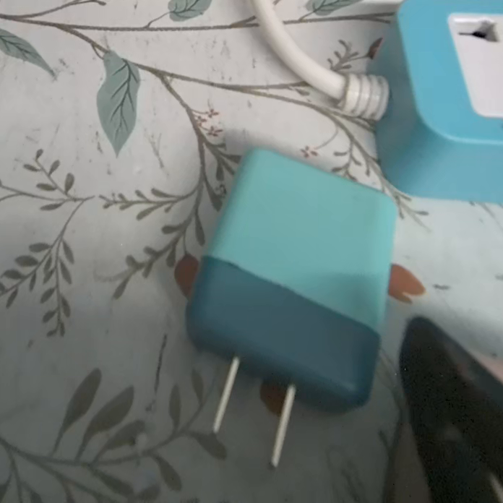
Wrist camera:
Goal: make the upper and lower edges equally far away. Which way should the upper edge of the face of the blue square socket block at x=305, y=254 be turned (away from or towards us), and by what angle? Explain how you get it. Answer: Normal (right, down, forward): x=0.15, y=-0.37, z=-0.92
Result: Turn it 22 deg towards us.
